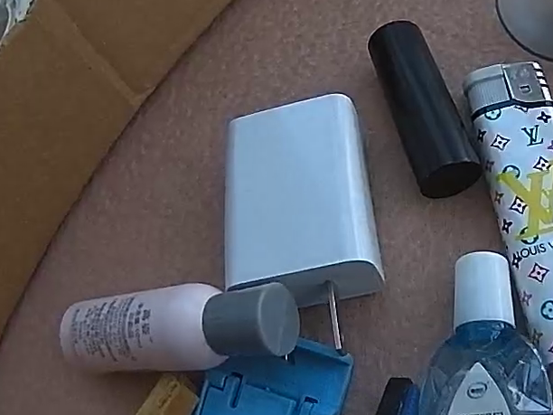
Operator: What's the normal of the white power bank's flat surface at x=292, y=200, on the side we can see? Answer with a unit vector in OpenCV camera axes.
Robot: x=-0.34, y=-0.44, z=-0.83
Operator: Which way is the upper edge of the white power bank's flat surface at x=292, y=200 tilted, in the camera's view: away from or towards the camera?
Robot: Away.
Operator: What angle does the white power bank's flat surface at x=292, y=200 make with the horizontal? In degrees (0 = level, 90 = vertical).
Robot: 2 deg.
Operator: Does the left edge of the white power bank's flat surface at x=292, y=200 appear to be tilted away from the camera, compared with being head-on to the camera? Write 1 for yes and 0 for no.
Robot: 1
